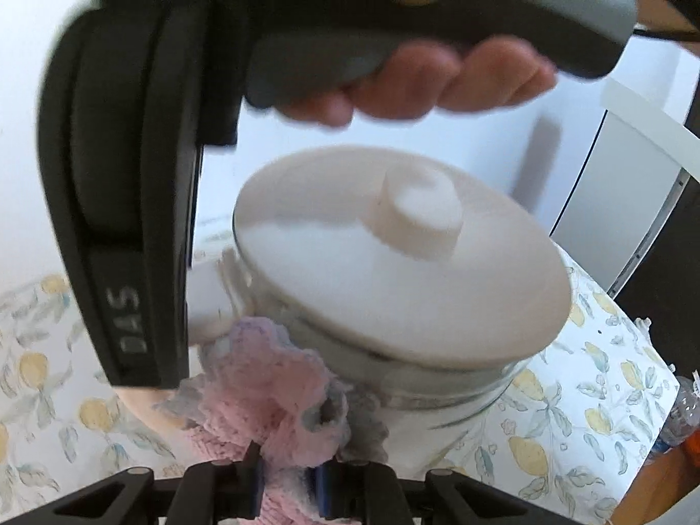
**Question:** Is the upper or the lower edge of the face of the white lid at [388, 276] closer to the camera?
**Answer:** The lower edge

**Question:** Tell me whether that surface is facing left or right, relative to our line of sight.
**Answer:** Right

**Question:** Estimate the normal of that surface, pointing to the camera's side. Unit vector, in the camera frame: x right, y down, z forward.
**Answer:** x=0.17, y=-0.74, z=-0.65

